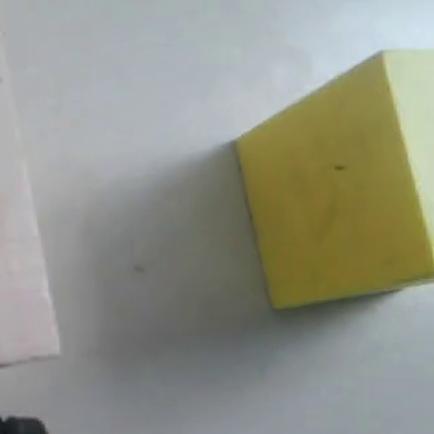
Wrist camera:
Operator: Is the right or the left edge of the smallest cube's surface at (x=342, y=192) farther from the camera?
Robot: left
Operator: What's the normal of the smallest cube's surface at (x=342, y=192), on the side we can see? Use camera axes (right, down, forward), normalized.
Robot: (-0.78, 0.04, -0.63)
